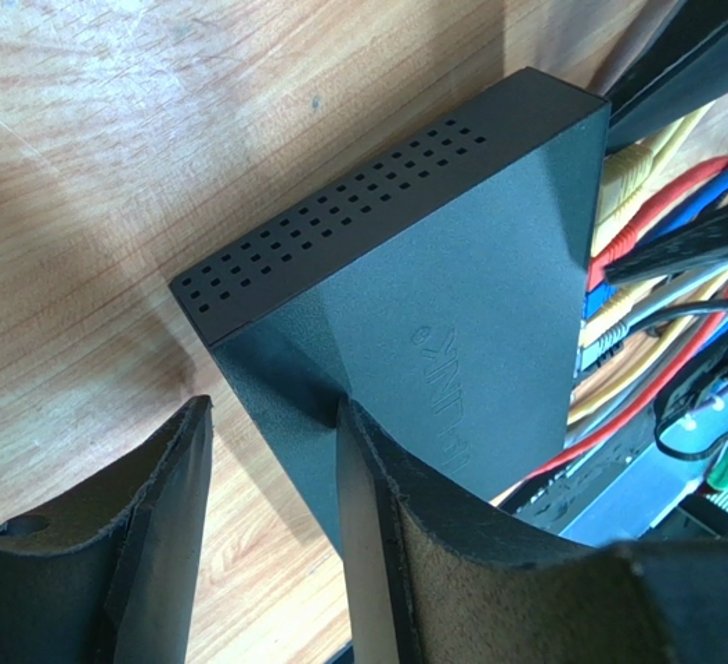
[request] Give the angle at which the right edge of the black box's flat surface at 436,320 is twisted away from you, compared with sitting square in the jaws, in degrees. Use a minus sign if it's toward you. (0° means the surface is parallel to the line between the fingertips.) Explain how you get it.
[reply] Normal (right, down, forward): [0.54, 0.57, -0.62]
Line between the fingertips: [0.99, 0.01, 0.15]
Result: 27
